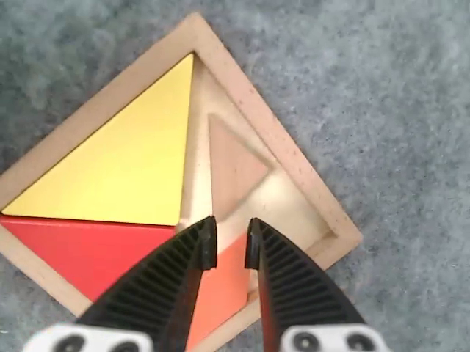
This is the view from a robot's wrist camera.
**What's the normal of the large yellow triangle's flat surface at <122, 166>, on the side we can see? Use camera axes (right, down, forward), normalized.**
(0.15, 0.26, -0.96)

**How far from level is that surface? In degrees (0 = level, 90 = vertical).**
0 deg

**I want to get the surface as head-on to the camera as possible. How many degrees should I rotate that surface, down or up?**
turn it 13 deg up

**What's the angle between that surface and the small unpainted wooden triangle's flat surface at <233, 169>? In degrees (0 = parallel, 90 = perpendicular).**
1 deg

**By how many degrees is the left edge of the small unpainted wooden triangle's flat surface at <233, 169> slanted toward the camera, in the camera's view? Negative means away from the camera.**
7

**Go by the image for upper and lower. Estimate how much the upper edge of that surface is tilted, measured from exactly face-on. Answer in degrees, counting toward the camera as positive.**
14

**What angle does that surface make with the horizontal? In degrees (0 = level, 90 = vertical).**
1 deg

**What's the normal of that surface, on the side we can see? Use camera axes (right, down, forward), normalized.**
(0.13, 0.26, -0.96)

